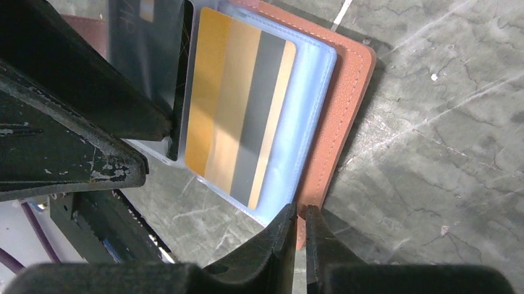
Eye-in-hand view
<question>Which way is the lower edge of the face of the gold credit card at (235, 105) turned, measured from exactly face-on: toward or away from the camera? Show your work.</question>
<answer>Normal (right, down, forward): (-0.61, 0.22, -0.76)
Result: Away</answer>
